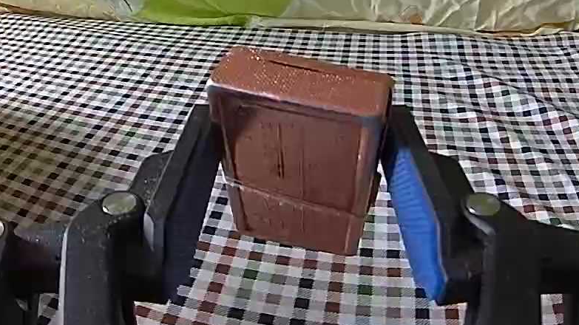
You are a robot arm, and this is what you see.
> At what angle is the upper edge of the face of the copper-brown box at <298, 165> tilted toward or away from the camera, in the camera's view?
46 deg toward
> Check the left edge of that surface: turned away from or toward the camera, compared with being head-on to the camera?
away
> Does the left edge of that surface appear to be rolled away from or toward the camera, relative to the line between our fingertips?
away
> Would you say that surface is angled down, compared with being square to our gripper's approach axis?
yep
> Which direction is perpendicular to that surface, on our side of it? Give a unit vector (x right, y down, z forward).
x=-0.23, y=0.69, z=-0.68
